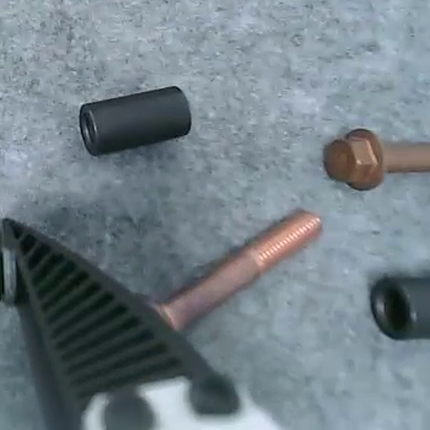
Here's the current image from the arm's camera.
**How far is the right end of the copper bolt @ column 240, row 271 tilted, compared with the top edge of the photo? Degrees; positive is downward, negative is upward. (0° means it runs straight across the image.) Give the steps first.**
Ends: right column 317, row 215; left column 166, row 323
Result: -36

